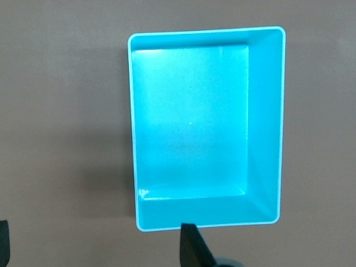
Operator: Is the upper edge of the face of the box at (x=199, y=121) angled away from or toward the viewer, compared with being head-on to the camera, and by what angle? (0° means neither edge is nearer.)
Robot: toward by 8 deg
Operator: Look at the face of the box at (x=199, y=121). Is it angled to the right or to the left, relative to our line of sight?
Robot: right
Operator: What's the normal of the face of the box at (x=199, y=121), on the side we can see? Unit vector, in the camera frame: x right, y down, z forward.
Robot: (0.21, 0.18, -0.96)
